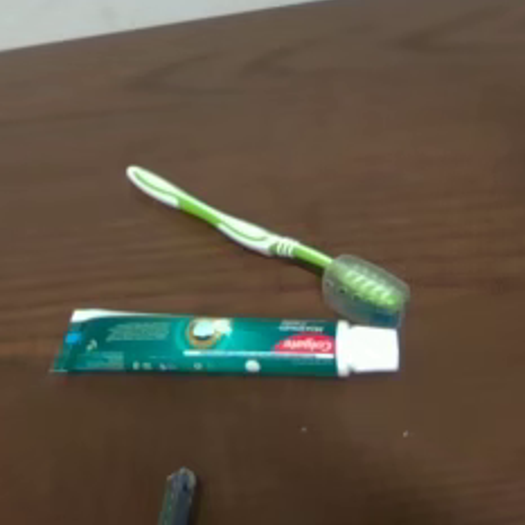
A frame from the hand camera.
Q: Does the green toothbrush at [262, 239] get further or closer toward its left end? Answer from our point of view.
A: further
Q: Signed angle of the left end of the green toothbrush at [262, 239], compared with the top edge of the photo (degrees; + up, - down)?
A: 26
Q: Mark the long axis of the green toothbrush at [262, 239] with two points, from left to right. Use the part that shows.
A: [125, 172] and [405, 308]
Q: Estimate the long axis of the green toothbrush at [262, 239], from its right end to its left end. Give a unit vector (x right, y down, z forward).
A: [-0.70, -0.36, 0.62]
